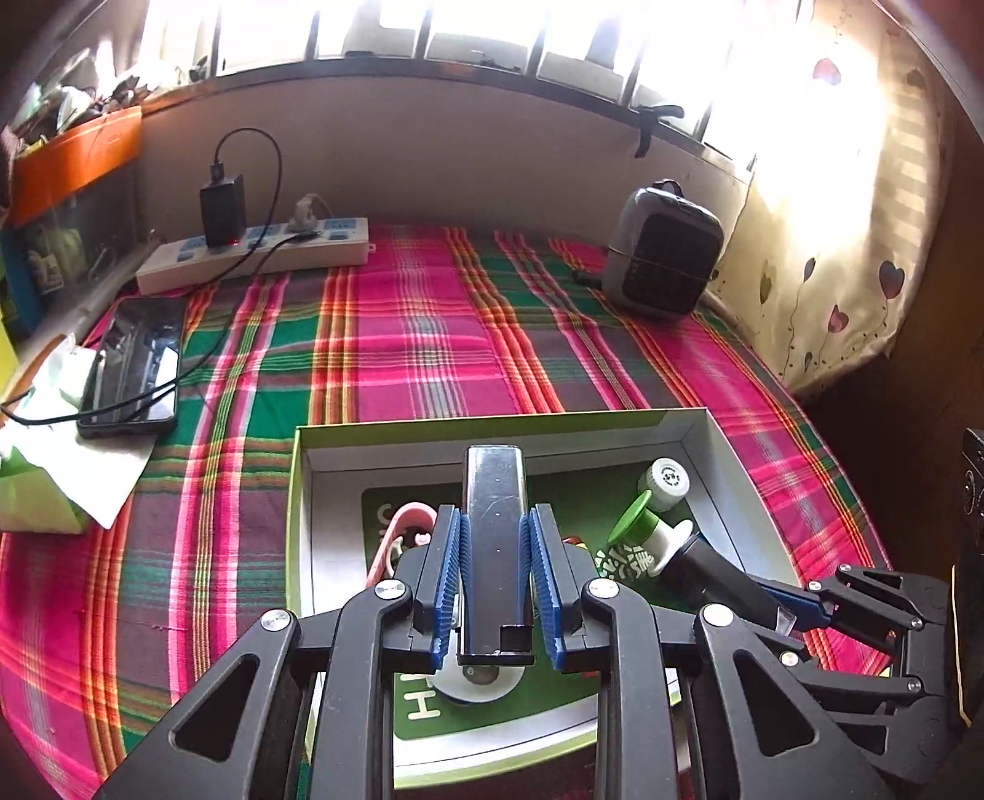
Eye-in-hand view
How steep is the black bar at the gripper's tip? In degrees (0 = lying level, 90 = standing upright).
2 degrees
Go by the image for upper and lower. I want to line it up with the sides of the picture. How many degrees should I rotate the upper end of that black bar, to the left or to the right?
turn it 1 degree right
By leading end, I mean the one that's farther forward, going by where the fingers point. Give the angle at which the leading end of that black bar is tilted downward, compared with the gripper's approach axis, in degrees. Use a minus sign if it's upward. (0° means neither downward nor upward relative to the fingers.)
-30
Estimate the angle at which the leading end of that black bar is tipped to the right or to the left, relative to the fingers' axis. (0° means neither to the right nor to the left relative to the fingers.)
0 degrees
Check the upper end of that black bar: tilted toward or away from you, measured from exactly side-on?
away
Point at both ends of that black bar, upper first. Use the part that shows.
(x=495, y=445) and (x=497, y=666)
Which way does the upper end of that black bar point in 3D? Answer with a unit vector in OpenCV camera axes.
(0.00, -0.67, 0.74)
